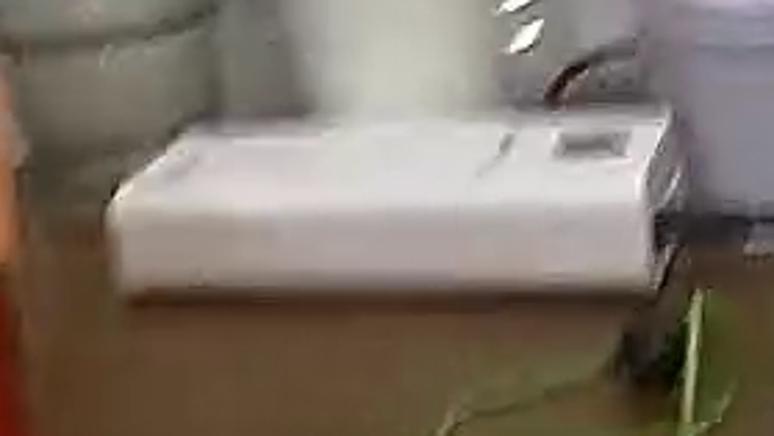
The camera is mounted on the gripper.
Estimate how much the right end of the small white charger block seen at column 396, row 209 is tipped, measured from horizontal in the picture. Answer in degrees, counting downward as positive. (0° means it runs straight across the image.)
-2
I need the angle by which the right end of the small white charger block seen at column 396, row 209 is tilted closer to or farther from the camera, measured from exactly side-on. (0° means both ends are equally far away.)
17° closer to the camera
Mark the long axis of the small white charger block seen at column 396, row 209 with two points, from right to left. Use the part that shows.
column 682, row 203 and column 107, row 220
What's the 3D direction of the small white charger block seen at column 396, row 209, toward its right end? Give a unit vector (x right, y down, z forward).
[0.95, -0.05, -0.30]
